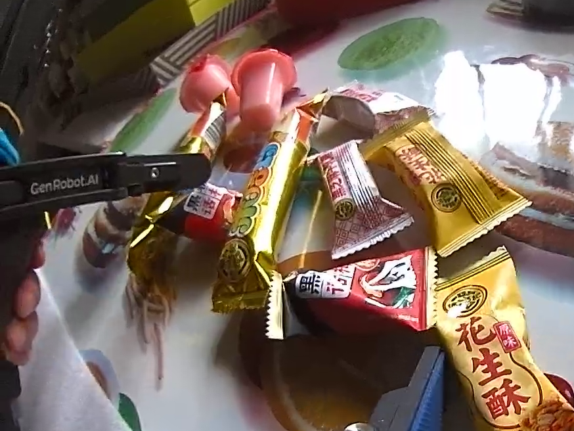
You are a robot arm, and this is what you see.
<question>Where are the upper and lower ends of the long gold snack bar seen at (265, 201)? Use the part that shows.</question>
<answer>(314, 91) and (230, 316)</answer>
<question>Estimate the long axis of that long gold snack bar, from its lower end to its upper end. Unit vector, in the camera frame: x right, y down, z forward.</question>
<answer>[0.26, -0.77, 0.58]</answer>
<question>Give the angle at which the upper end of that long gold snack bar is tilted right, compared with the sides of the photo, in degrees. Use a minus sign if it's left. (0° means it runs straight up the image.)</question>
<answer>20</answer>
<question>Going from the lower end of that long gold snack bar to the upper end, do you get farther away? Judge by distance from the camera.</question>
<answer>yep</answer>
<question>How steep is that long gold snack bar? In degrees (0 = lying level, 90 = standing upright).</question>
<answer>1°</answer>
